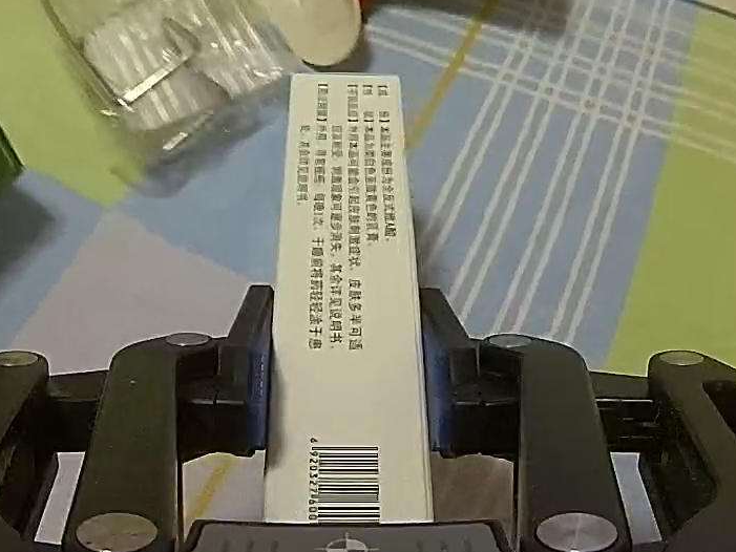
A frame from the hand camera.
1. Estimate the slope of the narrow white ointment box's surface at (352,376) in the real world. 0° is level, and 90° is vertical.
7°
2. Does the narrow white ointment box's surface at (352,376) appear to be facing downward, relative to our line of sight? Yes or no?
no
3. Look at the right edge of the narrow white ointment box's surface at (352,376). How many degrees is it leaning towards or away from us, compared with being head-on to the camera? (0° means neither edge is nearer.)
towards us by 1°
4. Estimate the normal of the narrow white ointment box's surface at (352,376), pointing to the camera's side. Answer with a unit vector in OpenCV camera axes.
(-0.01, -0.57, -0.82)
